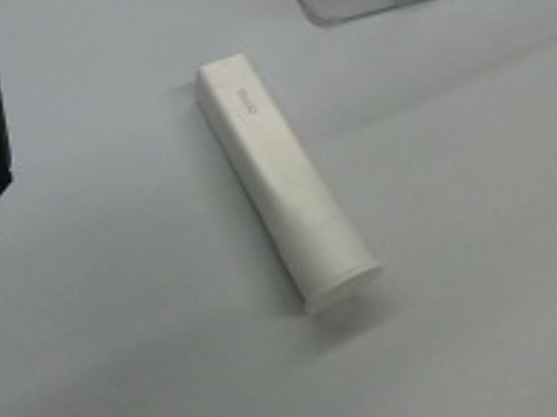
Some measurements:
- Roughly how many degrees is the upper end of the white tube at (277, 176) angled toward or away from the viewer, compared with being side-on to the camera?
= 23° away from the viewer
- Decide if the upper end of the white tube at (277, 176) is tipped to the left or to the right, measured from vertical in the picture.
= To the left
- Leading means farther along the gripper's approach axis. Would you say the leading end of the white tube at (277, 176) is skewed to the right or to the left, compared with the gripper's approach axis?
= To the left
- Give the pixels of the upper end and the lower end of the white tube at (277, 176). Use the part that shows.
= (211, 63) and (348, 296)
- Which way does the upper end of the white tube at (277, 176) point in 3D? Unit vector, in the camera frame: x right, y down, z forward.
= (-0.47, -0.82, 0.34)
